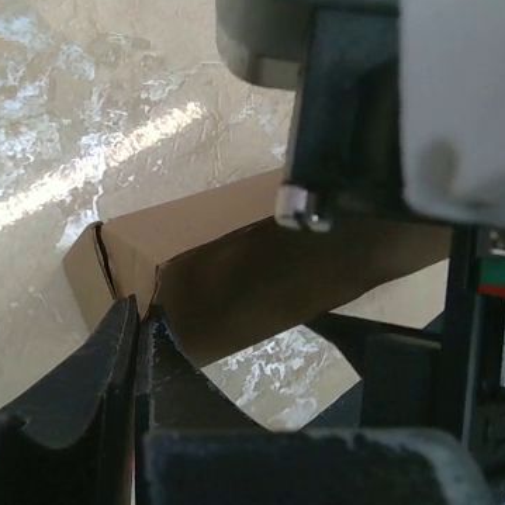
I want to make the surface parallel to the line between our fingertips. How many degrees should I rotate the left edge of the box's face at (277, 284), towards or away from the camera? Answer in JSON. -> {"turn": "away", "degrees": 23}
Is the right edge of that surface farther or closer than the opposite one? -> farther
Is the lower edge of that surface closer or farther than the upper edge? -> farther
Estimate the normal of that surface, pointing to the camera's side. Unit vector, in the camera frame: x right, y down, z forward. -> x=0.50, y=0.59, z=-0.63
